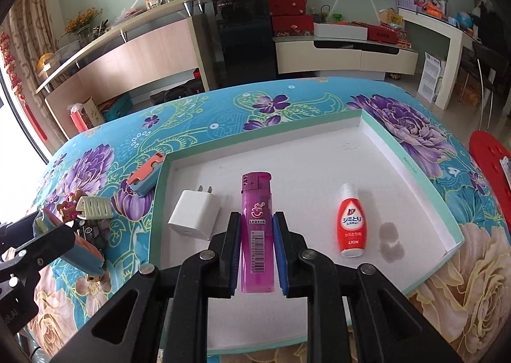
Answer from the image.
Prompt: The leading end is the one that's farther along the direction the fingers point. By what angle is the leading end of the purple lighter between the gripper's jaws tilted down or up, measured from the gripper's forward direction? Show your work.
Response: Ends: upper (257, 171); lower (257, 293)
Axis, lower to upper (right, down, forward): x=0.00, y=-0.88, z=0.47
Fingers: x=-0.01, y=-0.32, z=0.95
Result: Up by 43°

